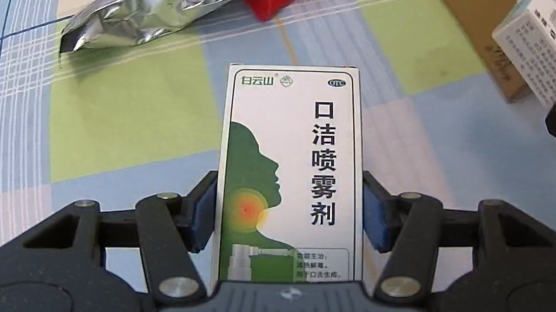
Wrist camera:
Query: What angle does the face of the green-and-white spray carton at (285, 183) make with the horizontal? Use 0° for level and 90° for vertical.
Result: 5°
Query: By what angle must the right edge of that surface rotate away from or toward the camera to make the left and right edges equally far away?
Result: 0°
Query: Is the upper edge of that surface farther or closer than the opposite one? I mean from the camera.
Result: farther
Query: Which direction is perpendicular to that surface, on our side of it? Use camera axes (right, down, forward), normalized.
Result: x=-0.03, y=-0.24, z=-0.97
